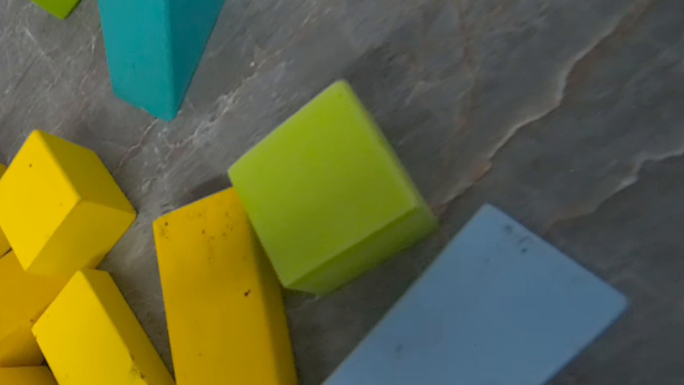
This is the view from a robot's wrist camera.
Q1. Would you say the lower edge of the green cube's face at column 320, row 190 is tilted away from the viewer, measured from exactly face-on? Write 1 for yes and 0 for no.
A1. 0

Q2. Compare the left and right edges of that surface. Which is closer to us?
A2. The right edge

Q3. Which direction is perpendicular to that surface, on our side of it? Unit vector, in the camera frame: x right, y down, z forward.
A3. x=-0.27, y=-0.18, z=-0.95

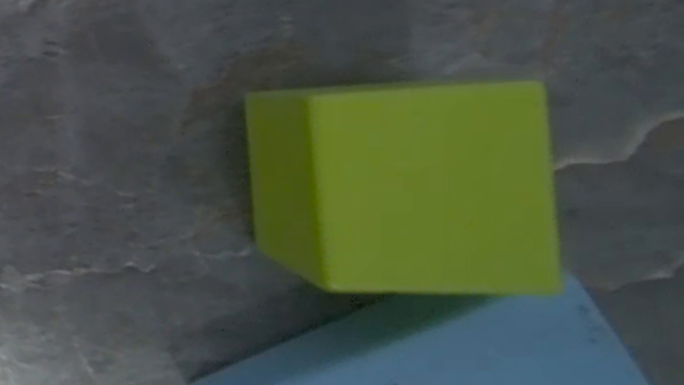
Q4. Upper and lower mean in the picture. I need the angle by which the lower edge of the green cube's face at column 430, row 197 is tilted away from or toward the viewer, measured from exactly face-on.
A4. 7° away from the viewer

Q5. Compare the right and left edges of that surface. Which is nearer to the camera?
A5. The left edge

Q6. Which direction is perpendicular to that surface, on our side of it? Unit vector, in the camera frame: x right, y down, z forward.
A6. x=0.40, y=0.11, z=-0.91

